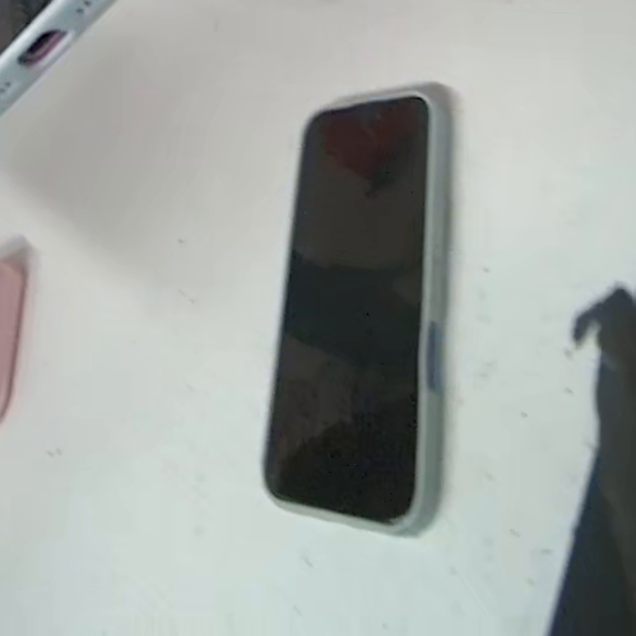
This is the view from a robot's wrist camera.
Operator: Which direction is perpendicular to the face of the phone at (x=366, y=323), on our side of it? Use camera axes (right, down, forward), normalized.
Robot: (-0.61, -0.24, -0.75)
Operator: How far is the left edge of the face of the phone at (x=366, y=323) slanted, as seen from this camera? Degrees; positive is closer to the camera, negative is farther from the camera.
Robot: -36
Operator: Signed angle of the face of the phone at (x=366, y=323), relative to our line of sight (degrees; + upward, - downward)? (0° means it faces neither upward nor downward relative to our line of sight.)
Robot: 17
